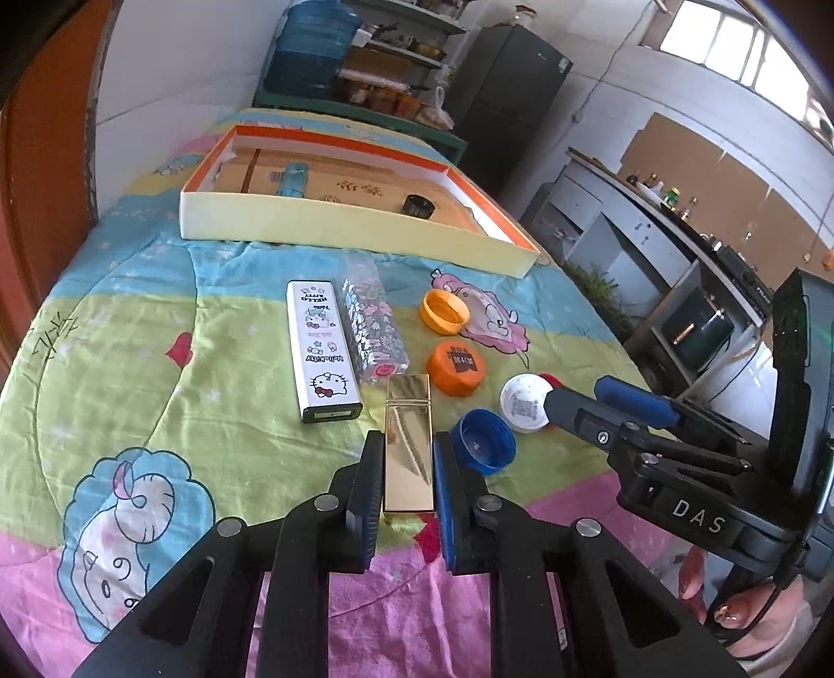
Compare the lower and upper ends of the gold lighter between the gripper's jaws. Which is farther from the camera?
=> The upper end.
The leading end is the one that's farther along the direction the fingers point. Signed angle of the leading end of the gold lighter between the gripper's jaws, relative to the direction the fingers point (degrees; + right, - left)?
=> -1
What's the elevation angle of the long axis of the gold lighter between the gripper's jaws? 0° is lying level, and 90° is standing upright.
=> 0 degrees.
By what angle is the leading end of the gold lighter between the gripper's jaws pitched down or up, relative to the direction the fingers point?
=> Up by 32 degrees.
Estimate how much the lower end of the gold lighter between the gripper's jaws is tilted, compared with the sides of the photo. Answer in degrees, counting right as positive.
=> 1
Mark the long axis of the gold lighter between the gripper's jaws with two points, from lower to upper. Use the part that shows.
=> <410, 512> and <407, 375>
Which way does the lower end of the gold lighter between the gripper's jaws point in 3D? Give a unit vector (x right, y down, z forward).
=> x=0.04, y=0.70, z=-0.71
